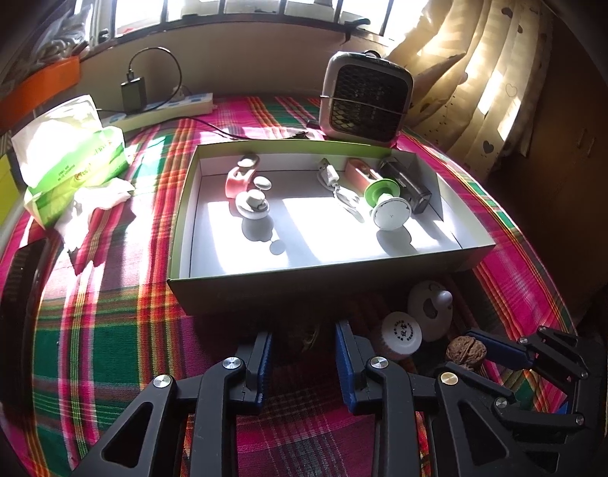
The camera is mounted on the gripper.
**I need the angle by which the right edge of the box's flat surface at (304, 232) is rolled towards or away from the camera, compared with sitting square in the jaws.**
Away by 8 degrees.

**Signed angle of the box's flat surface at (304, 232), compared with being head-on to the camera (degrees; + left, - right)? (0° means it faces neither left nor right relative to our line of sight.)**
-12

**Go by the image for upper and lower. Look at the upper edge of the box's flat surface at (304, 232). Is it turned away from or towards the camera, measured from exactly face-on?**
Away.

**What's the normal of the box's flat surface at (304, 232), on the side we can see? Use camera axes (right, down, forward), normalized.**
(0.15, -0.67, -0.72)

